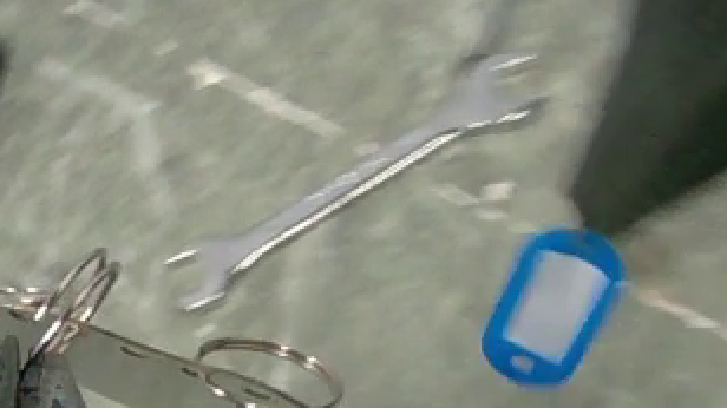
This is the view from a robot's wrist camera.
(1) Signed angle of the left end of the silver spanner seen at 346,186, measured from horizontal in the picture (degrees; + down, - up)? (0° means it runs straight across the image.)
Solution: 32
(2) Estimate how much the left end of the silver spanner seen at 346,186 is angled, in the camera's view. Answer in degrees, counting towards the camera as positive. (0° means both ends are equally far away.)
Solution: -7
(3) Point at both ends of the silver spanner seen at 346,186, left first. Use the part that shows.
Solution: 172,295 and 538,67
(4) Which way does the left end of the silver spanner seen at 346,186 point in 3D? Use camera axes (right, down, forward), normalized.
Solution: x=-0.84, y=0.53, z=0.11
